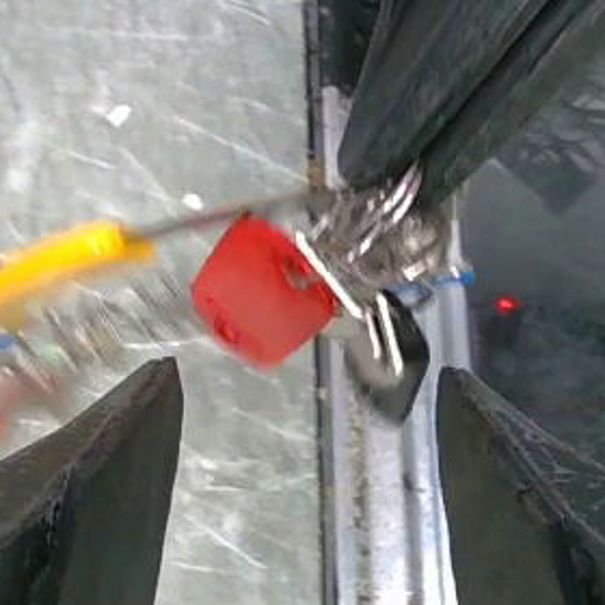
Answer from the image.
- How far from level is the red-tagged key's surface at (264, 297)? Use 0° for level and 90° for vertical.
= 59°
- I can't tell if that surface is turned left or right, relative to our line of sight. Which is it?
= left
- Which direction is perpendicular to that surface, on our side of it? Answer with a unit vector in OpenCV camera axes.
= x=-0.38, y=0.42, z=-0.82
